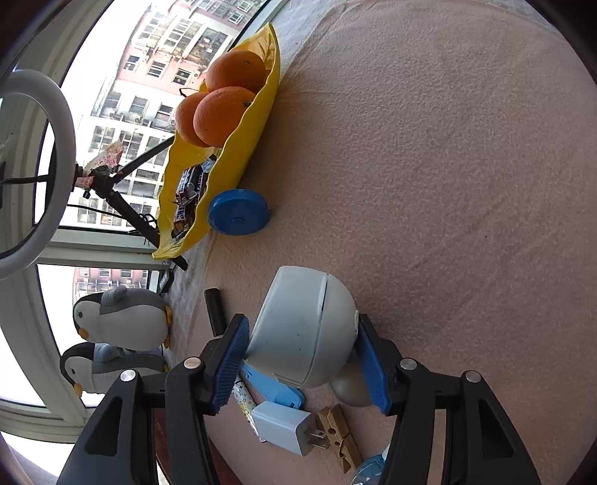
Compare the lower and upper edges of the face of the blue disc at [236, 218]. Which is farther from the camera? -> lower
